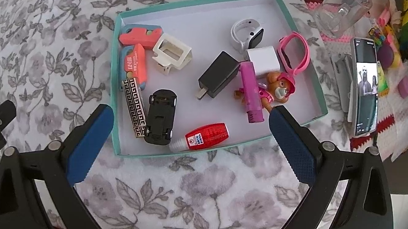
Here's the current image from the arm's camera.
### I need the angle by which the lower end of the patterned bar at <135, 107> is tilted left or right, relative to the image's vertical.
right by 12°

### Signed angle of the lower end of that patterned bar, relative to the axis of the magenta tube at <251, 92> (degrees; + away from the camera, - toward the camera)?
17

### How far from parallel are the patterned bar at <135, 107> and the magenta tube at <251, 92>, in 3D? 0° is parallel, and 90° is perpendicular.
23°

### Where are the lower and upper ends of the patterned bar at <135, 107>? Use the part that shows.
<142, 137> and <129, 77>

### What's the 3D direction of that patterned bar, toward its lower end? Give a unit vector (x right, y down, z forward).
[0.21, 0.96, 0.16]

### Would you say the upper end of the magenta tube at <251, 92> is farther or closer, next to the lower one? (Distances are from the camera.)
farther

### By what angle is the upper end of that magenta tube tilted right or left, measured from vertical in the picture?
left by 10°

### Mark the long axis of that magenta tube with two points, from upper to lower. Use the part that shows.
<245, 61> and <256, 123>

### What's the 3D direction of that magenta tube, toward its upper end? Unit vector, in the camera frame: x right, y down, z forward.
[-0.07, -0.98, 0.21]

